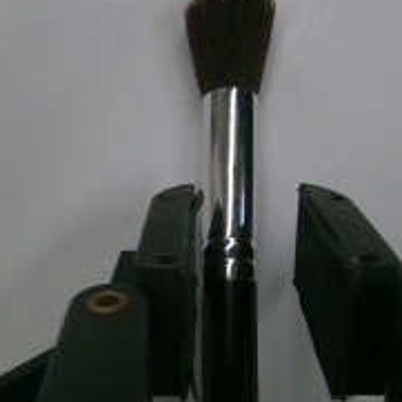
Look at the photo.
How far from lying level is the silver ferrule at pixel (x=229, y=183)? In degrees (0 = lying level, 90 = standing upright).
1°

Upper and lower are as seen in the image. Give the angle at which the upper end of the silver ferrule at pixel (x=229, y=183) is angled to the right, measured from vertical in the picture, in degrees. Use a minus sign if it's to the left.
0

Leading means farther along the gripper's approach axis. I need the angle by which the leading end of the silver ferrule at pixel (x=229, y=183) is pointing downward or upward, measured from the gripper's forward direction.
Up by 53°

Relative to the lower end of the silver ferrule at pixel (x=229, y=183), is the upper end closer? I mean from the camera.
No

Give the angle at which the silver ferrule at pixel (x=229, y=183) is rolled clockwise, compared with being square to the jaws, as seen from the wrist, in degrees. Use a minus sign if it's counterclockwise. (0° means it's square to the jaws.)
1

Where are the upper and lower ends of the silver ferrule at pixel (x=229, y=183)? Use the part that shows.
(x=228, y=87) and (x=229, y=279)

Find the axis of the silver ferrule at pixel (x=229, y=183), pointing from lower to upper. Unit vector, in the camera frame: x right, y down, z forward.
[0.02, -0.95, 0.32]

